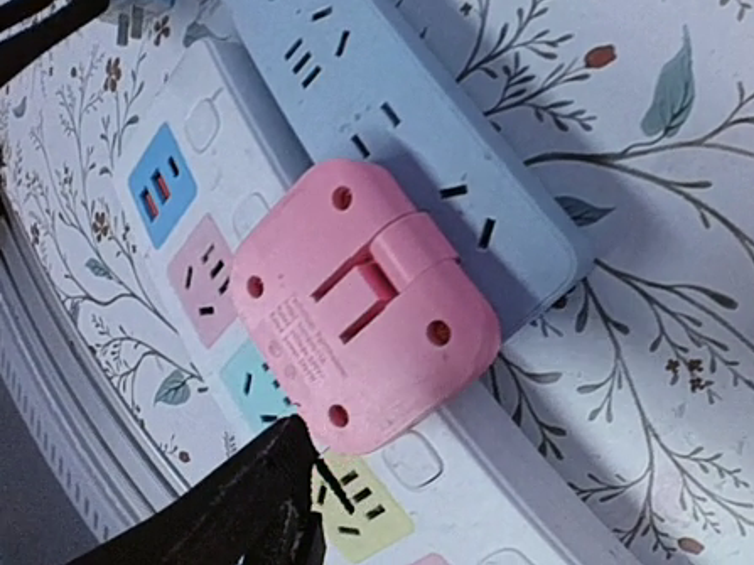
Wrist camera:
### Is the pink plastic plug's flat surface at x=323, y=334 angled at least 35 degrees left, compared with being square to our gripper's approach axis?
no

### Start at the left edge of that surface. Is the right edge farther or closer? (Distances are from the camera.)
closer

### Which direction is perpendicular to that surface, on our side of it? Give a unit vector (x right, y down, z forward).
[-0.48, 0.04, -0.88]

